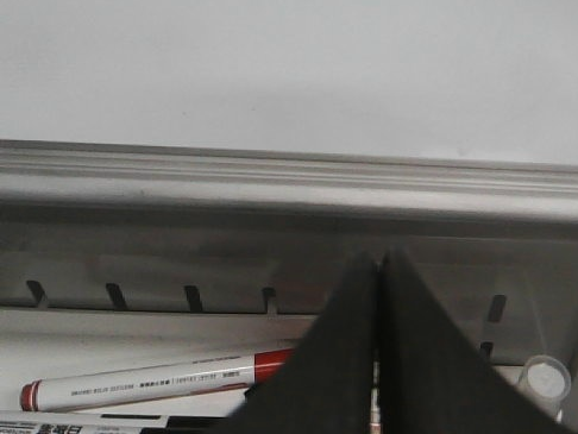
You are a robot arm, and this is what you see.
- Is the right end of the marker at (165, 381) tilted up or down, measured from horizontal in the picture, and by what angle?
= up by 8 degrees
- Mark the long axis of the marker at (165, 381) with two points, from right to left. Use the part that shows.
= (292, 363) and (19, 401)
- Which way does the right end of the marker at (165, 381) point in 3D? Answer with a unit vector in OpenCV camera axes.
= x=1.00, y=-0.07, z=0.04
